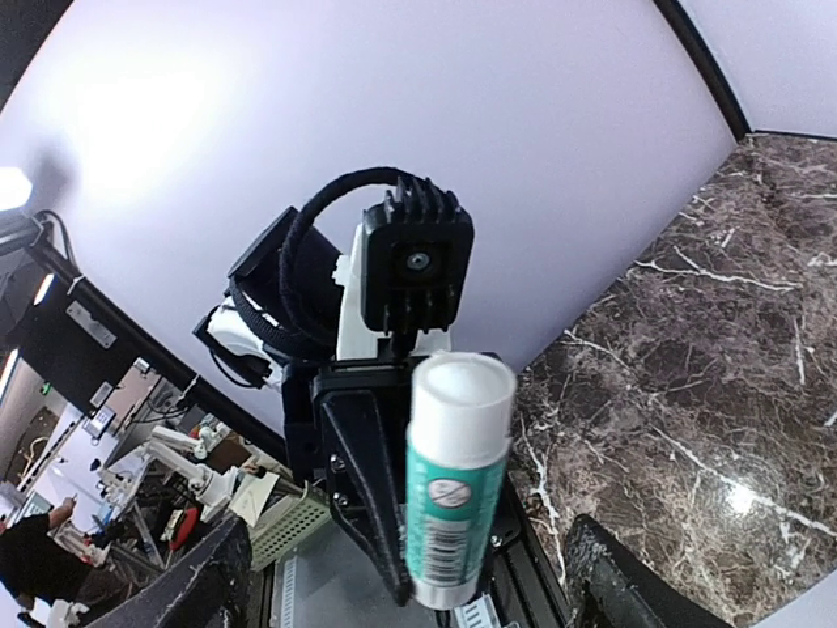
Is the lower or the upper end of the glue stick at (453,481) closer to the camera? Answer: Upper.
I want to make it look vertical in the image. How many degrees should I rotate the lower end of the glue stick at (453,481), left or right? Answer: Turn it 5 degrees right.
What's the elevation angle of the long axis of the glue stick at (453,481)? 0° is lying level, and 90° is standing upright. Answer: 46 degrees.
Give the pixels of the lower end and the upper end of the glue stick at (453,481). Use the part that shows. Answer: (441,609) and (462,353)
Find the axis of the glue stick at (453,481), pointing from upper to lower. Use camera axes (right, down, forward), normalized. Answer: [-0.01, 0.93, 0.37]
